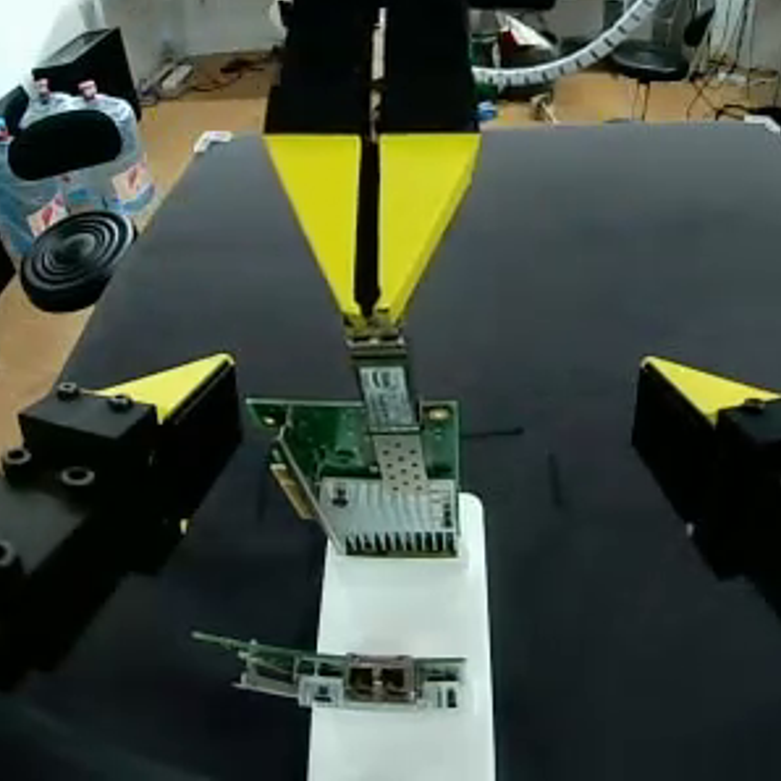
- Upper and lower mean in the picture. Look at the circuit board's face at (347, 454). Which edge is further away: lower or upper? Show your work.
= Normal (right, down, forward): (-0.07, 0.79, -0.61)
Result: Lower.
